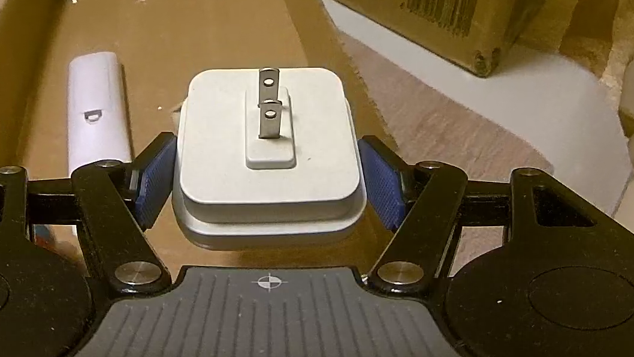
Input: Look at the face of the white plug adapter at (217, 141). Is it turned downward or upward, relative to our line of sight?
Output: Up
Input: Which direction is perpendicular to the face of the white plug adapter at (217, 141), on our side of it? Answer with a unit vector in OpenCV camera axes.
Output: [0.09, -0.48, -0.87]
